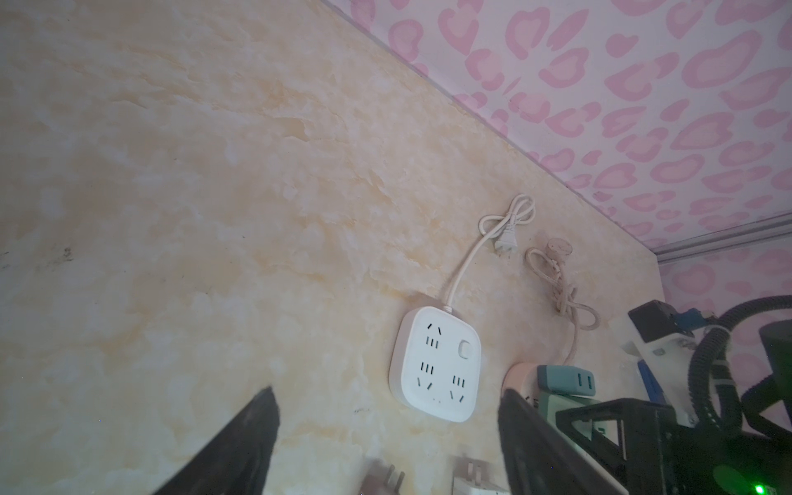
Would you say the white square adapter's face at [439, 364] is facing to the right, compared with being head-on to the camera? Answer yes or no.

Yes

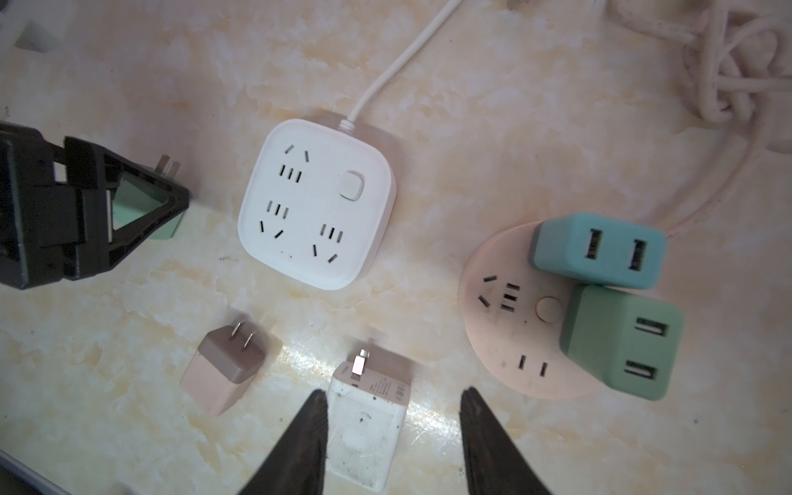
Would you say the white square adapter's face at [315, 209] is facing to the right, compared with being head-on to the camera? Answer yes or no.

No

